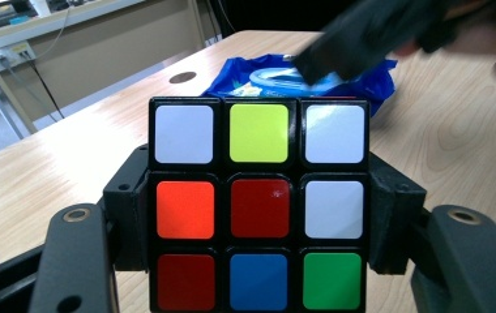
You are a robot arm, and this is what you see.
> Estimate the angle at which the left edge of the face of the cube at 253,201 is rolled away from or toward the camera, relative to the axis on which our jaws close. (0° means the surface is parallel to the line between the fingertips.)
away by 3°
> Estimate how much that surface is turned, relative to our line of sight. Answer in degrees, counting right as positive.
4
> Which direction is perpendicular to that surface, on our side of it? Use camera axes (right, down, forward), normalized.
x=0.05, y=-0.02, z=-1.00
